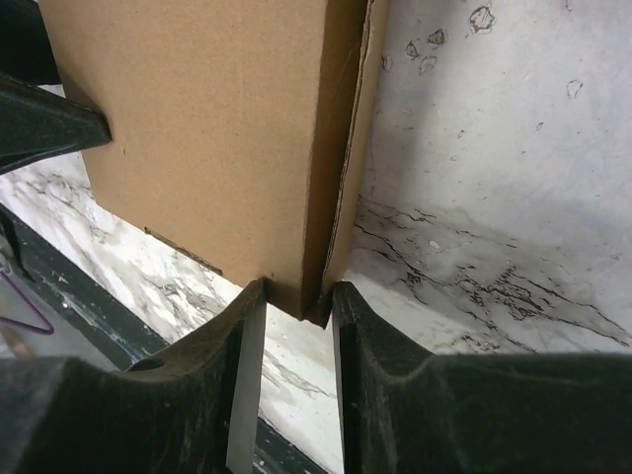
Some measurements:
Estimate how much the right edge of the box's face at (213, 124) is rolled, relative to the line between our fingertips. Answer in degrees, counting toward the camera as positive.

35

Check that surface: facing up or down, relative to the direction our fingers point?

up

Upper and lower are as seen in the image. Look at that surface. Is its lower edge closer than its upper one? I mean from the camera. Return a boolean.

false

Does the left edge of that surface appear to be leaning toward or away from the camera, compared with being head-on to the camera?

away

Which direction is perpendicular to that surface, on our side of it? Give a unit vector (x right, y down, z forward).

[-0.56, 0.44, -0.70]

